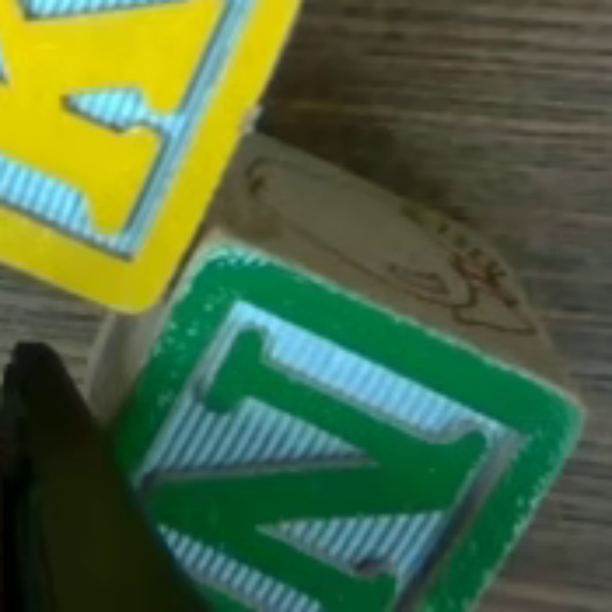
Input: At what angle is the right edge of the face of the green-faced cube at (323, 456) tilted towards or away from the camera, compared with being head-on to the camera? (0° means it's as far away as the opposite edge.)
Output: away by 4 degrees
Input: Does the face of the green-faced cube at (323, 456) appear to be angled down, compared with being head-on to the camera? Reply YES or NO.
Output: YES
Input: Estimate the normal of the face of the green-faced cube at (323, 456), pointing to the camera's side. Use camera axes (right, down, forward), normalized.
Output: [0.06, 0.45, -0.89]
